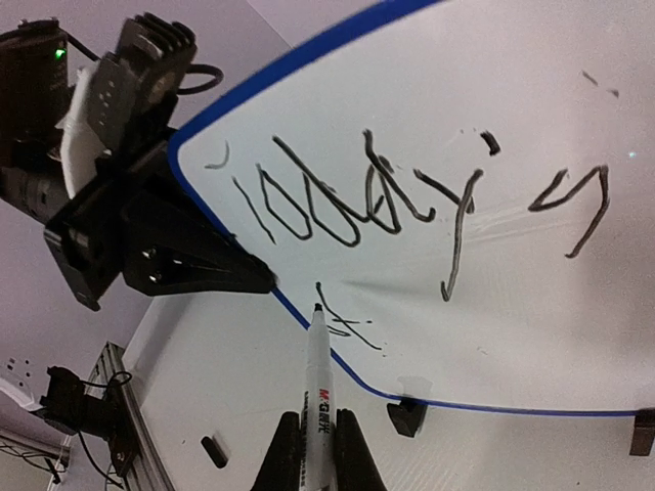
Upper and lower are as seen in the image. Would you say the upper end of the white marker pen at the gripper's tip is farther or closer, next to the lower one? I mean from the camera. farther
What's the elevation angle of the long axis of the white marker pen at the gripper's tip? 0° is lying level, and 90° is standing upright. 18°
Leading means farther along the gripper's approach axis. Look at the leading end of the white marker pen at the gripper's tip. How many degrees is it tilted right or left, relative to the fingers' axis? right by 1°
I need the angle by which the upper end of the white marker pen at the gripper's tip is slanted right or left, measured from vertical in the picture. right by 1°
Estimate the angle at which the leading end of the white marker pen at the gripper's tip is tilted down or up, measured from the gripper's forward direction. up by 2°
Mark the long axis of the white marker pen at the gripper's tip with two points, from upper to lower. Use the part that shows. [320, 304] and [317, 490]
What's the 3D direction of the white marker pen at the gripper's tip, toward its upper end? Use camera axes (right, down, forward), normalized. [-0.01, -0.48, 0.88]
